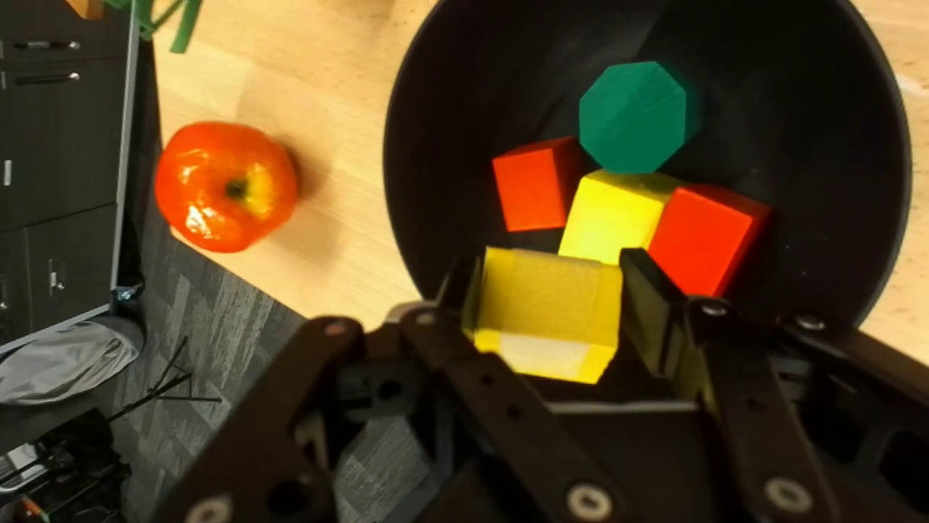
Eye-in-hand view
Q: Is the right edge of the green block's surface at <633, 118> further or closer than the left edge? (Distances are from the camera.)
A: closer
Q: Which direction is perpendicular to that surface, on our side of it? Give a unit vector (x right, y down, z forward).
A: [-0.52, 0.33, -0.79]
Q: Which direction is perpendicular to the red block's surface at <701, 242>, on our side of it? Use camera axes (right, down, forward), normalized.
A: [-0.61, 0.28, -0.74]
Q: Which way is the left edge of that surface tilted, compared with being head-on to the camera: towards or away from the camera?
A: away
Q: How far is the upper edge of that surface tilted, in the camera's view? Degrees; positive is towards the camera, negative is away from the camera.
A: 15
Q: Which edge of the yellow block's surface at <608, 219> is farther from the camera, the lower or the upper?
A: lower
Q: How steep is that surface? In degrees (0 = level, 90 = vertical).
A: 3°
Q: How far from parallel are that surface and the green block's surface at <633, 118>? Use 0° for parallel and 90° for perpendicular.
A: 3°
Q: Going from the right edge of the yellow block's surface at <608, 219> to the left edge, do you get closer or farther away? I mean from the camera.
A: farther away
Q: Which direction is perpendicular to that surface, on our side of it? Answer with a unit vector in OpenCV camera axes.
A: [-0.52, 0.38, -0.76]
